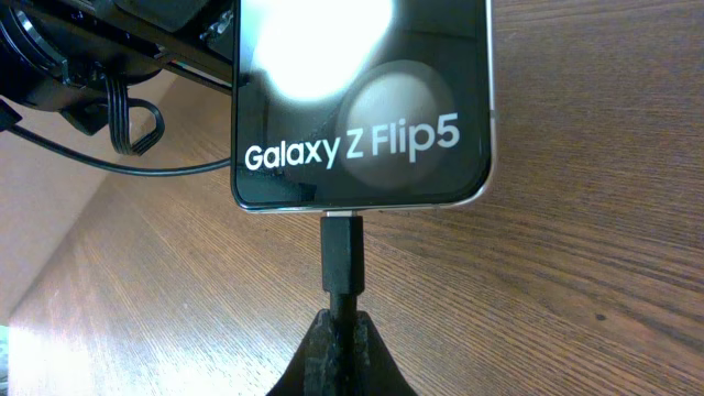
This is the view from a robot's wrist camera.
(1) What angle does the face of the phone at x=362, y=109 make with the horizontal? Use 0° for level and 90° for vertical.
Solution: 28°.
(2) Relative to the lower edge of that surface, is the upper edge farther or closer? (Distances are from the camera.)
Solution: Farther.
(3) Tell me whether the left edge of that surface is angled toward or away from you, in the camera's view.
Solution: Away from me.
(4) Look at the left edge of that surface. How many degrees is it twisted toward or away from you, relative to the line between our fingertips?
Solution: Away from me by 24°.
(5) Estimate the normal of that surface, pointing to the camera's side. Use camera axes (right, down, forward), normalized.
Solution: (-0.40, -0.09, -0.91)
